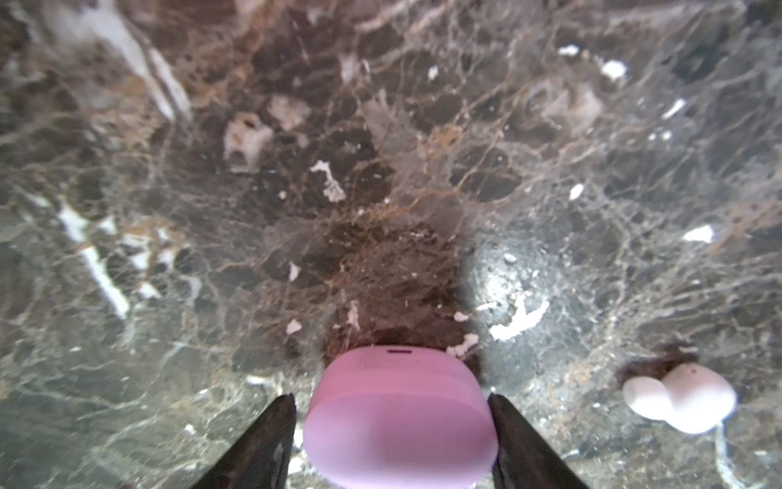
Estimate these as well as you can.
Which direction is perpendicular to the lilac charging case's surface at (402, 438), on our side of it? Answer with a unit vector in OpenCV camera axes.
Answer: x=-0.04, y=0.13, z=-0.99
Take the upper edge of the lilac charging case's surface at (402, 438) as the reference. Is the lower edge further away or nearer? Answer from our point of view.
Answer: Further away
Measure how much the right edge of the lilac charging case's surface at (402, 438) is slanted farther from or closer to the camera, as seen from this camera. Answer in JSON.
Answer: {"direction": "none", "degrees": 0}
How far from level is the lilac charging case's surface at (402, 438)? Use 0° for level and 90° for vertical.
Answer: 10°
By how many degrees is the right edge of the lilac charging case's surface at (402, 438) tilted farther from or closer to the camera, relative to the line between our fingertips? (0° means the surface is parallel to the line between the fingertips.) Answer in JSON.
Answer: {"direction": "closer", "degrees": 3}
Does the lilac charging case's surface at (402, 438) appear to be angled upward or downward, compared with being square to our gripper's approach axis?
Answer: Up
